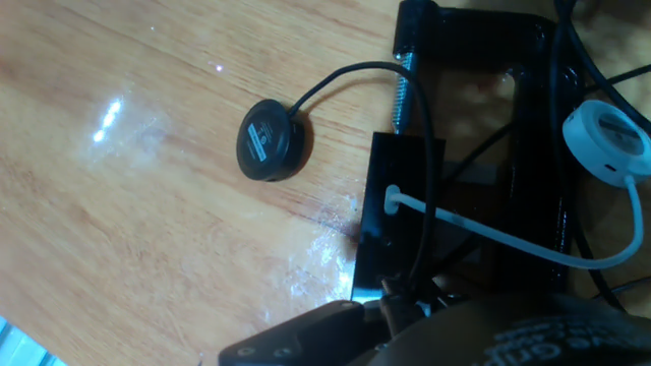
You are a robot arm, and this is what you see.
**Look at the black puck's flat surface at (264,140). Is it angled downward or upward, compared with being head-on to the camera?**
upward

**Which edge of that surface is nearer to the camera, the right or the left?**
the right edge

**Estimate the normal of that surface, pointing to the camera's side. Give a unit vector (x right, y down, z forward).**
[-0.57, -0.11, -0.82]

